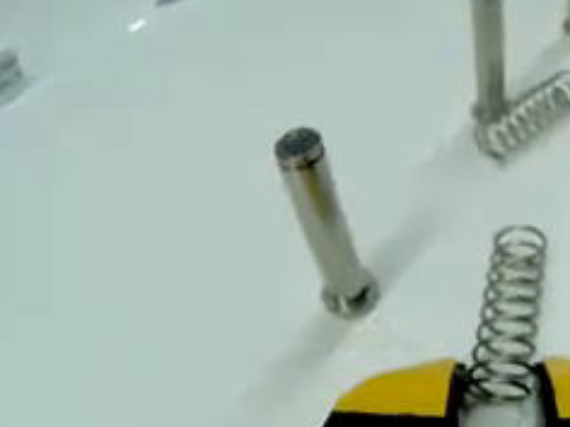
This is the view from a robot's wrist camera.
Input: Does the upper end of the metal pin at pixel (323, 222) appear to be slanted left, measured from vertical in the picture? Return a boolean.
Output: True
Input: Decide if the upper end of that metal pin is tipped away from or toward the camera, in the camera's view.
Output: Toward
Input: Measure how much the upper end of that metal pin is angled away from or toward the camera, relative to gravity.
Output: 1° toward
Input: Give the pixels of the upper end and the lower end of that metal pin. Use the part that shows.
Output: (292, 129) and (359, 314)
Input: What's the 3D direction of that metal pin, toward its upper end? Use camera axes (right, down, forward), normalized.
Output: [-0.28, -0.68, -0.68]
